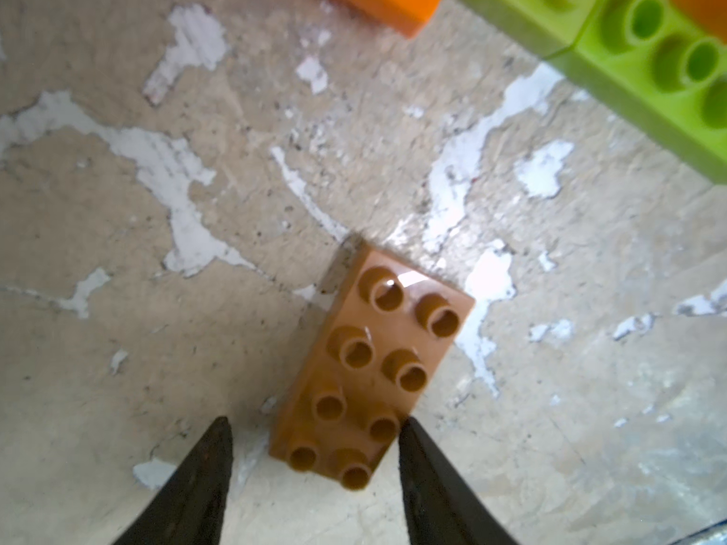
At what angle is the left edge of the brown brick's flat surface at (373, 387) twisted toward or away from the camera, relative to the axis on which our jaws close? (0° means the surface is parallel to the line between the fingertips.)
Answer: toward by 2°
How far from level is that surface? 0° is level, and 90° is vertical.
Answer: 3°
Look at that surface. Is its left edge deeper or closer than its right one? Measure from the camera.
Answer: closer
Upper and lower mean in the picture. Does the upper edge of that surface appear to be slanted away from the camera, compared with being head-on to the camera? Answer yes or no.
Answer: no
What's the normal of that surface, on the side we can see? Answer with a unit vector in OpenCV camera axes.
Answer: [0.17, 0.27, -0.95]
